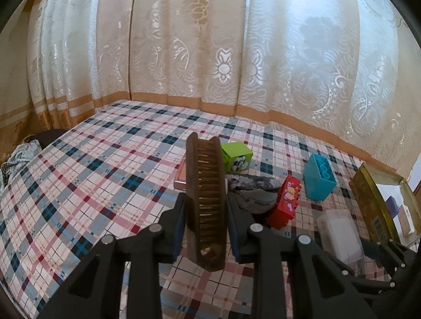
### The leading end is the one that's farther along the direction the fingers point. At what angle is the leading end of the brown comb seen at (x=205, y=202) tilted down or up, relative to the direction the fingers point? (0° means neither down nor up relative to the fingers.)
57 deg up

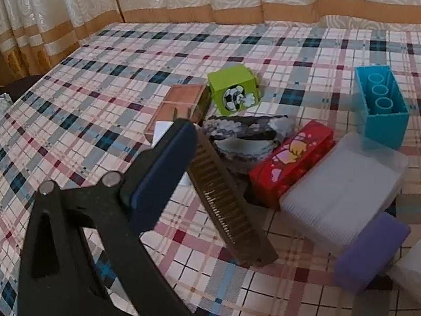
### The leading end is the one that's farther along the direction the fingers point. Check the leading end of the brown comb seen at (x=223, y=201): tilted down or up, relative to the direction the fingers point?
up

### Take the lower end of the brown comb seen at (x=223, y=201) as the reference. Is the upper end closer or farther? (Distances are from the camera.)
farther

